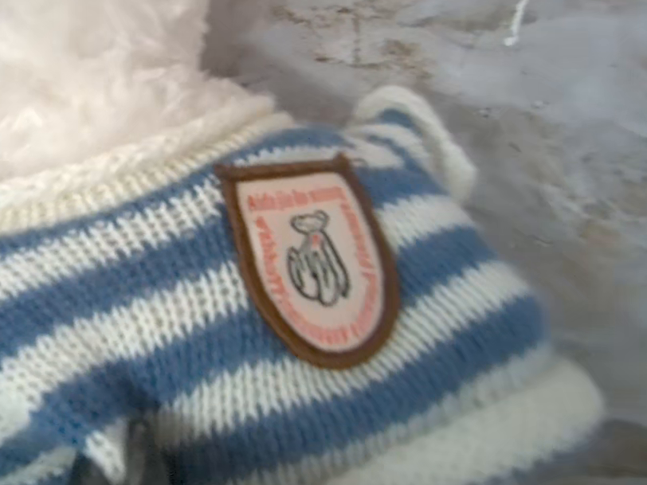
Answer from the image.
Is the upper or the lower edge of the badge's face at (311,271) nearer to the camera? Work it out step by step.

Normal (right, down, forward): x=0.34, y=-0.27, z=-0.90
Result: Lower

